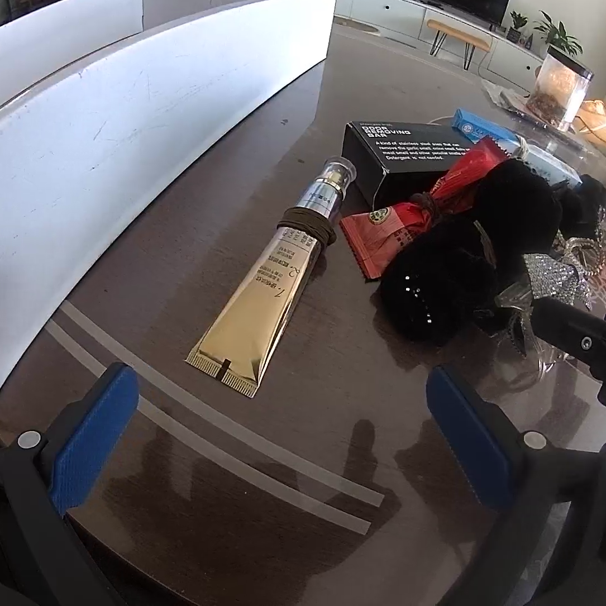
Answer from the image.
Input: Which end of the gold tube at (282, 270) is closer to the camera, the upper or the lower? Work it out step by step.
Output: Ends: upper (344, 157); lower (219, 383)
Axis, lower to upper (right, down, forward): x=0.42, y=-0.84, z=0.34
Result: lower
